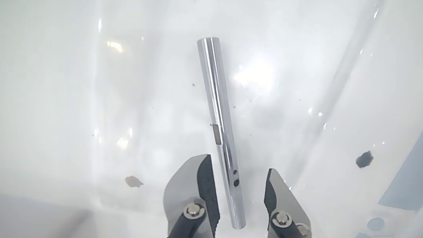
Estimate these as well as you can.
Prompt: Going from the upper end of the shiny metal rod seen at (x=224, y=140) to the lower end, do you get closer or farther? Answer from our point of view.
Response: Farther

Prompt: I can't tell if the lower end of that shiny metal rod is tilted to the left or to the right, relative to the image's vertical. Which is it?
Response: Right

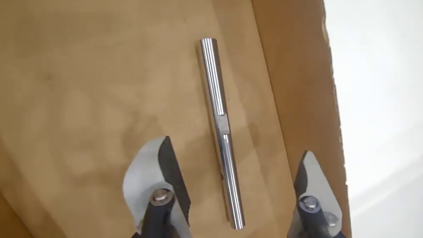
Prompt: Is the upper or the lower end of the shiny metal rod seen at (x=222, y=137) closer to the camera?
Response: Upper

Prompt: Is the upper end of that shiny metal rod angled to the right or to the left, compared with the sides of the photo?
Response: Left

